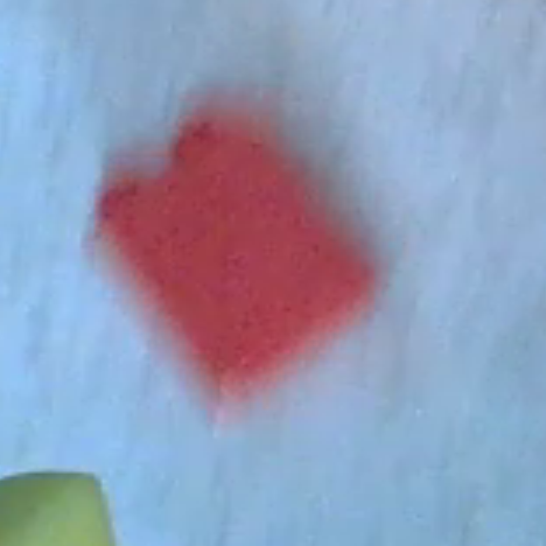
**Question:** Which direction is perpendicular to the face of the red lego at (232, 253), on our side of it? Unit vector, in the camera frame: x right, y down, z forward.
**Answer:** x=-0.24, y=-0.01, z=-0.97

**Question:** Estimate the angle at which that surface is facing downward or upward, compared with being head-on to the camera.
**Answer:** Upward by 2°.

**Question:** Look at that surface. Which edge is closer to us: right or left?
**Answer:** The right edge.

